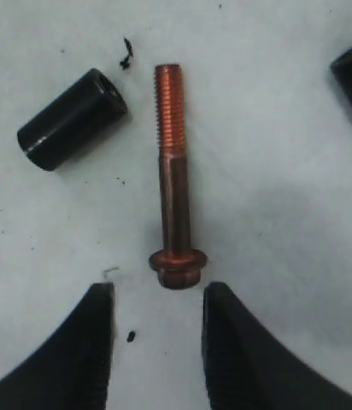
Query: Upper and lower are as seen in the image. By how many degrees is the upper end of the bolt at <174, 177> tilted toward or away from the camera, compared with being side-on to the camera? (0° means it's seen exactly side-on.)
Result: 10 deg toward the camera
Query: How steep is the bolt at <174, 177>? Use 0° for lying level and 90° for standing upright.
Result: 5 deg
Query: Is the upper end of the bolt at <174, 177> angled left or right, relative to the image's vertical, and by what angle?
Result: 3 deg left
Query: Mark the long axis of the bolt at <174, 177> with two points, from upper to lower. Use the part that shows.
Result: <168, 64> and <180, 289>
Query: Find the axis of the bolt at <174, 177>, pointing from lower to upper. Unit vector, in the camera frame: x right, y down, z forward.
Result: [-0.05, -0.97, -0.23]
